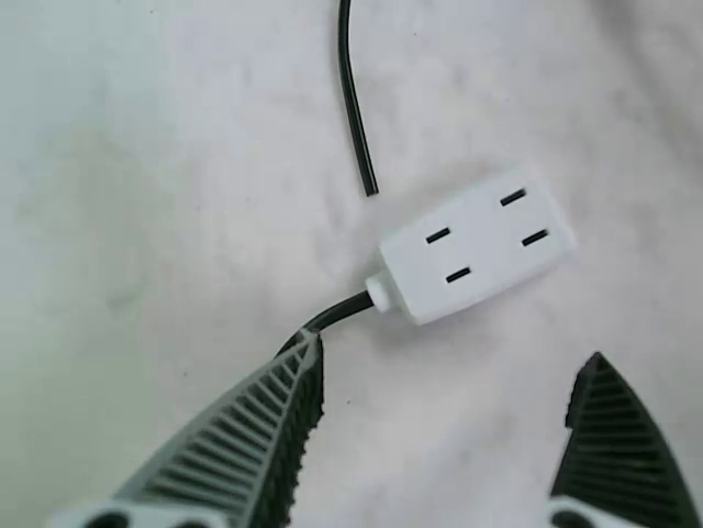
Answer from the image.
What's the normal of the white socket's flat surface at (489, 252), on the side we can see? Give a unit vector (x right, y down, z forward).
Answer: (-0.21, -0.06, -0.98)
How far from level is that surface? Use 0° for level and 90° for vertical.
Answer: 1°
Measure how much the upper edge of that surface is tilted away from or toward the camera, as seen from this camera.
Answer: away by 5°
